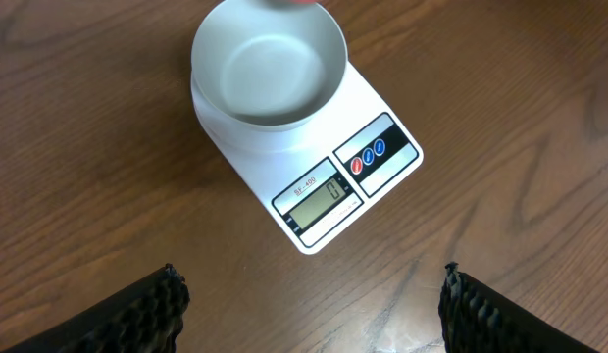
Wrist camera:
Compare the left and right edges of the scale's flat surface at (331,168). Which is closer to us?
Left.
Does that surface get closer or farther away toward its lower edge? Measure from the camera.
Closer.
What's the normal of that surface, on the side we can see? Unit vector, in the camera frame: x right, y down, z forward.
(0.10, -0.12, -0.99)
